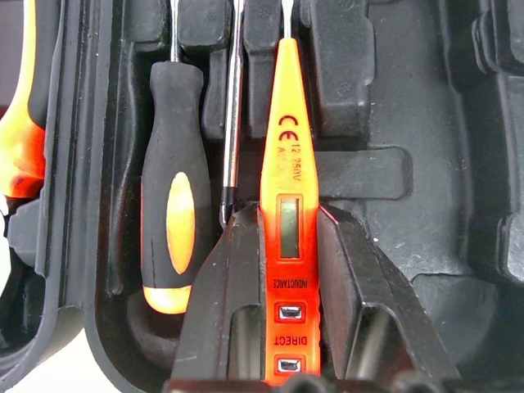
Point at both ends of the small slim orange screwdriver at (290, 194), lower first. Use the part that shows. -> (293, 385) and (285, 1)
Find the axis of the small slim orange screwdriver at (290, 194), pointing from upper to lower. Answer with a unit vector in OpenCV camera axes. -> (0.01, 0.99, -0.13)
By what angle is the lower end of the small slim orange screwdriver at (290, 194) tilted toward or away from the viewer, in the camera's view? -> 11 degrees toward the viewer
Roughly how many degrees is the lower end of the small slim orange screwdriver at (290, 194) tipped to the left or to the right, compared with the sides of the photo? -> 1 degree to the right
